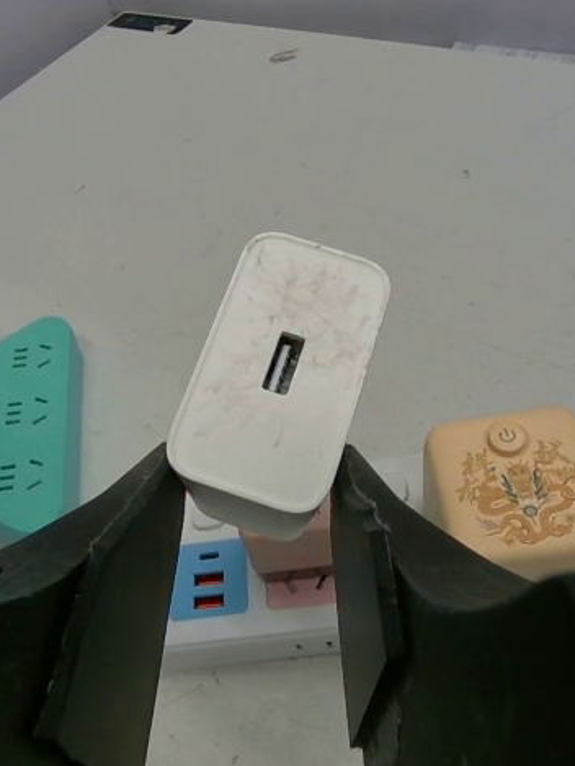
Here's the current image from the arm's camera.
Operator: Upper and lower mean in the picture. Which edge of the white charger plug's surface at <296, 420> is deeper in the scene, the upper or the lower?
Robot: The upper edge
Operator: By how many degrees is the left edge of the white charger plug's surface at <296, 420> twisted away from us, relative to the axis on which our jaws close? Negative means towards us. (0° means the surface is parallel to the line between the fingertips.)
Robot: -2
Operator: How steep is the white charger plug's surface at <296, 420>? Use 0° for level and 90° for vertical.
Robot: 24°
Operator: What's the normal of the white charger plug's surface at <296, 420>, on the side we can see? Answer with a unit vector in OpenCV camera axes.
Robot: [0.04, -0.30, -0.95]
